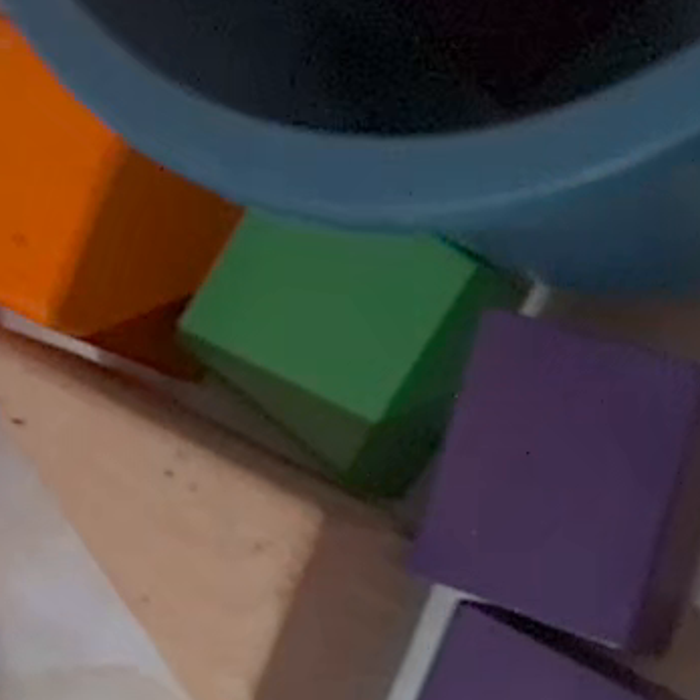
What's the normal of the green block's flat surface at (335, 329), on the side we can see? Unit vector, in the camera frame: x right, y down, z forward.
(-0.49, -0.23, -0.84)

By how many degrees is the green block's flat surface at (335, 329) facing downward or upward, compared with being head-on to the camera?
16° up.

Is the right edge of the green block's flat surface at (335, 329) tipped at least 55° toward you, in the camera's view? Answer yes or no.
No.

